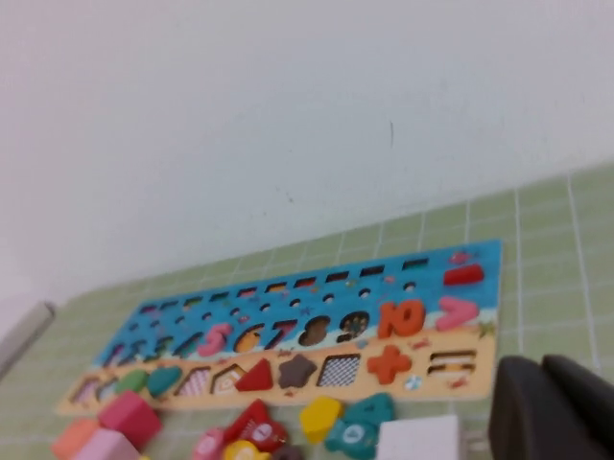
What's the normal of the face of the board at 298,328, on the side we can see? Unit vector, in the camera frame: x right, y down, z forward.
[-0.41, -0.81, -0.42]

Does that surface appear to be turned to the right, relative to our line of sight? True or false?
False.

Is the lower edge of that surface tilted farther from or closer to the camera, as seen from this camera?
Closer.

